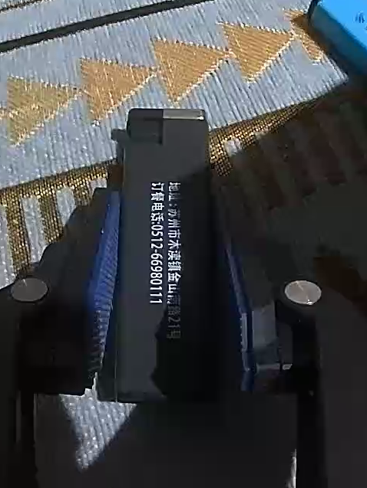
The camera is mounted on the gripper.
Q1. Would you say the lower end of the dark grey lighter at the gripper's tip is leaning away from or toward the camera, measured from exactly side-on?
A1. toward

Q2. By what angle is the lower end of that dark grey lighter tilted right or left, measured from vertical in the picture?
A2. 1° right

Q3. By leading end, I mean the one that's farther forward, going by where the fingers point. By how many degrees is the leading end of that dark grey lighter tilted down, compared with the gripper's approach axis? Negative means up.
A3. -40

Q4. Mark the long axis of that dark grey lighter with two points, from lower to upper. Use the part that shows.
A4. column 170, row 404 and column 163, row 107

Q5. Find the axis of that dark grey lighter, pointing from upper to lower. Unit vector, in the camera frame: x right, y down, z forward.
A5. (0.04, 0.97, -0.26)

